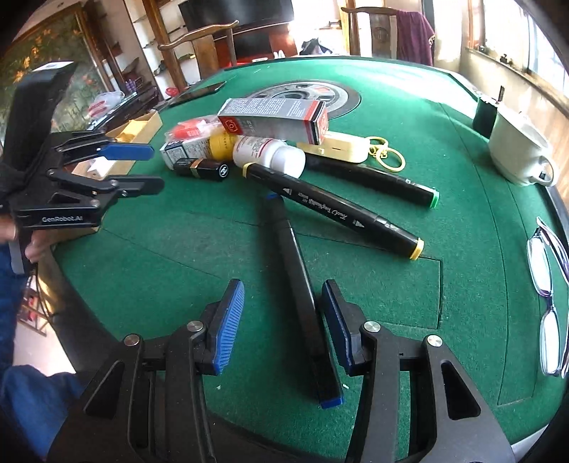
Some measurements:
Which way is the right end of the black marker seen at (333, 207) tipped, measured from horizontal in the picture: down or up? down
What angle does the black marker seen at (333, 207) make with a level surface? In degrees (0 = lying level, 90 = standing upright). 6 degrees
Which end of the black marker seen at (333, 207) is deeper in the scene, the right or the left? left
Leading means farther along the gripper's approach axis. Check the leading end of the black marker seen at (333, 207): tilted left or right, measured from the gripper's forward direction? left
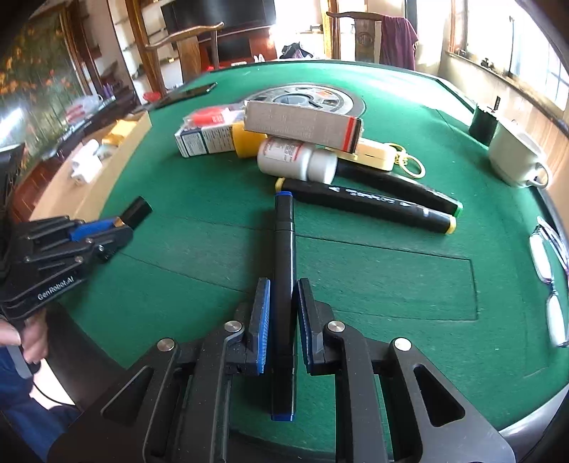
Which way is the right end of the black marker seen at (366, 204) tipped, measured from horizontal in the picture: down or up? down
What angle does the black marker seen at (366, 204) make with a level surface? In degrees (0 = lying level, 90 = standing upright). 1 degree
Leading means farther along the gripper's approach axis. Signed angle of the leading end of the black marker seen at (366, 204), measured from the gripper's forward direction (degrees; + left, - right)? 71
